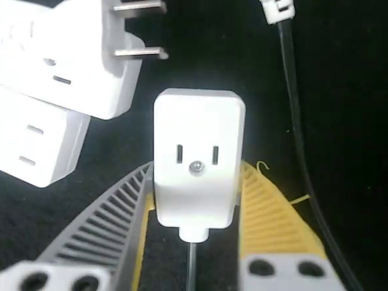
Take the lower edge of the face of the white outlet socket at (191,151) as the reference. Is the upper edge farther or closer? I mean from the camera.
closer
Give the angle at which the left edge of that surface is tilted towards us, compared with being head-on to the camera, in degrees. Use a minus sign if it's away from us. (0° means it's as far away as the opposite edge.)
-4
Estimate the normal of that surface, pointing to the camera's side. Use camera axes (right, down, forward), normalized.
x=-0.06, y=0.32, z=-0.94
